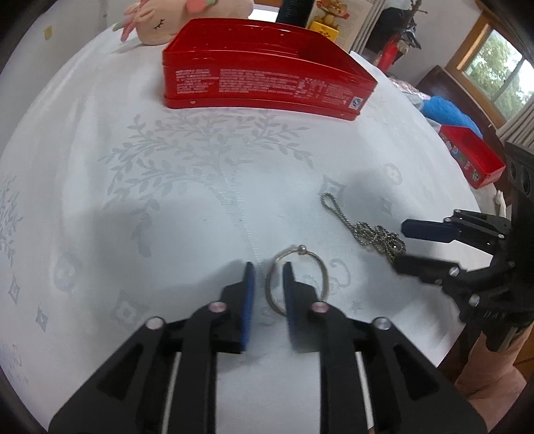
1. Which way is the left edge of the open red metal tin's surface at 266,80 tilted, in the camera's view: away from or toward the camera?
Toward
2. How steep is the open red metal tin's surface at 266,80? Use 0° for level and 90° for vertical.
88 deg
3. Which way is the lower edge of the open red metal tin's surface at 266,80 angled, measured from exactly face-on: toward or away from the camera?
Away
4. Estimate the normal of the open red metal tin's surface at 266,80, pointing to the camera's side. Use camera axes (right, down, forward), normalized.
x=0.17, y=0.89, z=-0.42
